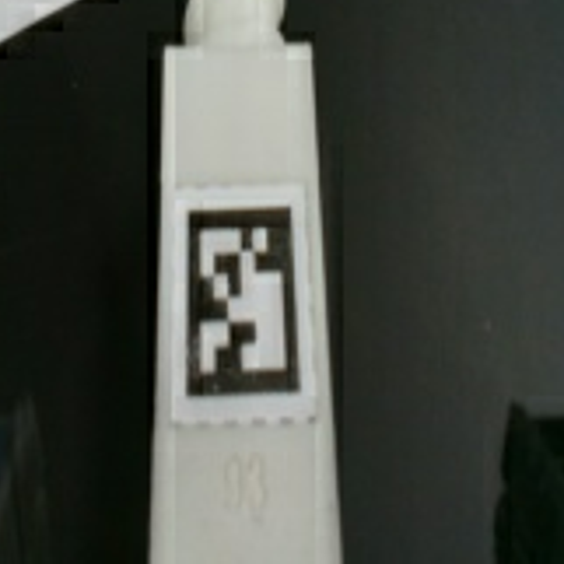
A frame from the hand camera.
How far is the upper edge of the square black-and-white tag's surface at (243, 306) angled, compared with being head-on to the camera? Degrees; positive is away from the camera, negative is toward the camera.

20

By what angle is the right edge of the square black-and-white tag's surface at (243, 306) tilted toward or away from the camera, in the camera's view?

1 degree away.

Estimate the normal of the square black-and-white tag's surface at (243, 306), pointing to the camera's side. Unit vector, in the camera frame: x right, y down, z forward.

x=0.08, y=-0.37, z=-0.93

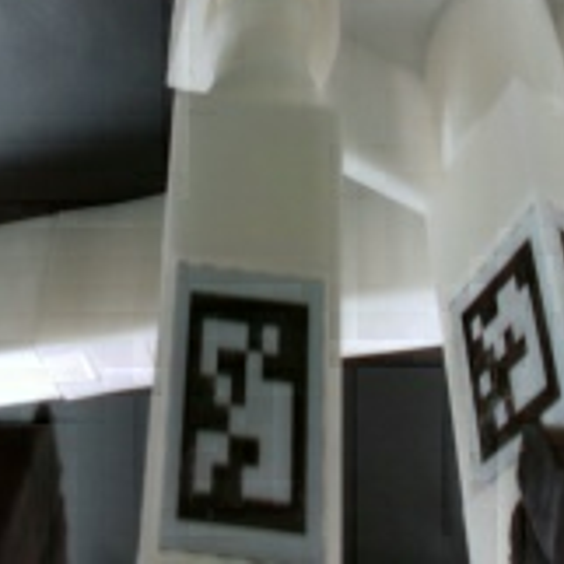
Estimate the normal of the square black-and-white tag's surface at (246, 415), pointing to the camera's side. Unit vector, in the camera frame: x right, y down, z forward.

x=0.05, y=-0.24, z=-0.97

